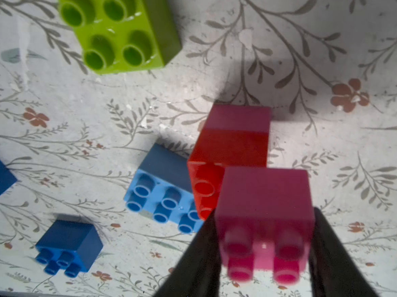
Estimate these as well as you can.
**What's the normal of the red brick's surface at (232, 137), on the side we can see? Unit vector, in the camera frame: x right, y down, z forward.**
[-0.14, -0.64, -0.76]

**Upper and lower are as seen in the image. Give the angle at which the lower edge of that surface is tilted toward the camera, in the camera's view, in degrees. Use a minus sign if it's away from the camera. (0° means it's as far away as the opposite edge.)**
42

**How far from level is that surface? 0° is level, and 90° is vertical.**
83°

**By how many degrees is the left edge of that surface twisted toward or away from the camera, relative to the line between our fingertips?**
toward by 3°

